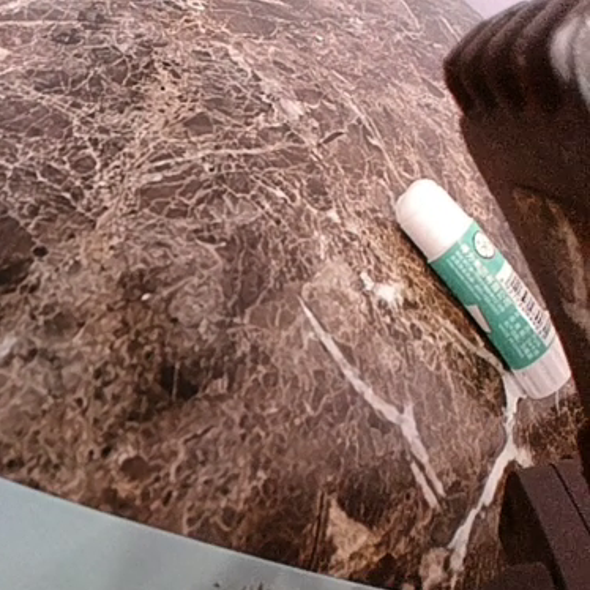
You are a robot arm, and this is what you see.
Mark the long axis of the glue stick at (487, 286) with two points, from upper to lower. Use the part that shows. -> (406, 190) and (557, 390)
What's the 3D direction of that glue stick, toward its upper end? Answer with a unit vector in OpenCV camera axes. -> (-0.68, -0.74, -0.01)
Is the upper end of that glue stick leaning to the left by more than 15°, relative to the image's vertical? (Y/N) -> Y
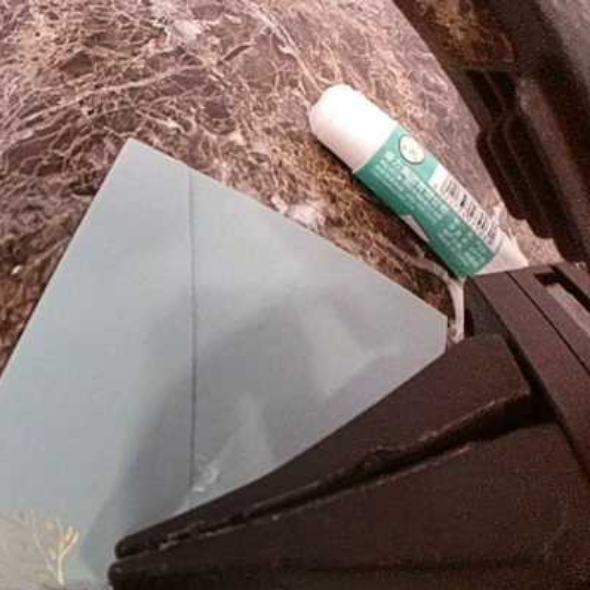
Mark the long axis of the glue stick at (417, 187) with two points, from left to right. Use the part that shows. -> (317, 100) and (508, 284)
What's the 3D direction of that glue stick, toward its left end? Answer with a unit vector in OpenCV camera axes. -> (-0.75, -0.65, -0.14)
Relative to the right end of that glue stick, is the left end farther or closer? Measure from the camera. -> closer
